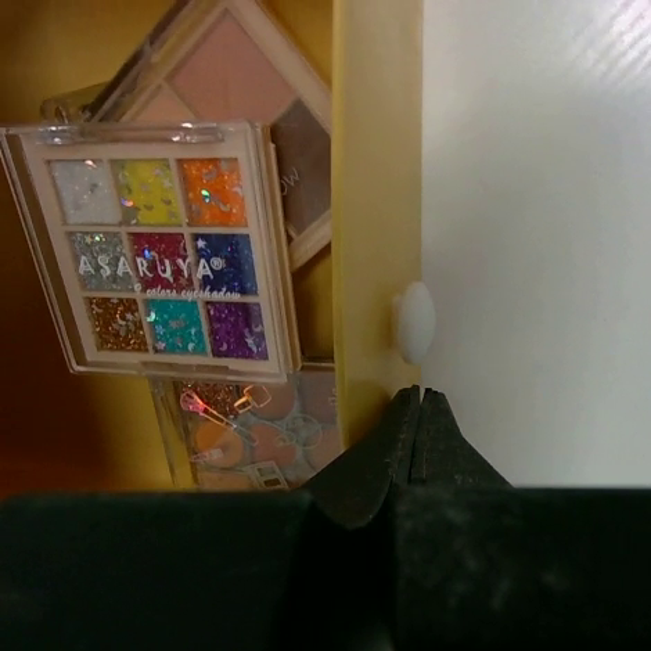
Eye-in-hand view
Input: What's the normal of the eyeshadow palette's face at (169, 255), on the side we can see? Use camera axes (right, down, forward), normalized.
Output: x=-0.35, y=0.29, z=-0.89
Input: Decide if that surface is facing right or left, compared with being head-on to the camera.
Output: Left
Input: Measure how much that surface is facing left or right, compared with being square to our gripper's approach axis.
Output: Left by 10 degrees
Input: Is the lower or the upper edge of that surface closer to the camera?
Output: The upper edge
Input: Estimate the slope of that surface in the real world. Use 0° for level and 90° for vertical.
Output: 4 degrees
